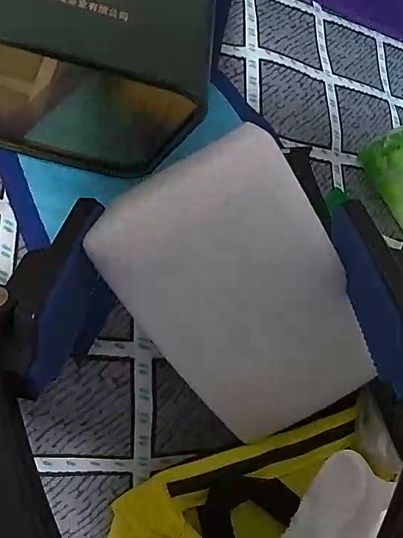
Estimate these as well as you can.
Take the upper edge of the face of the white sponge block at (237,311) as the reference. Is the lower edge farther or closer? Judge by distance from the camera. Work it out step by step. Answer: Normal (right, down, forward): x=0.11, y=0.42, z=-0.90
Result: farther
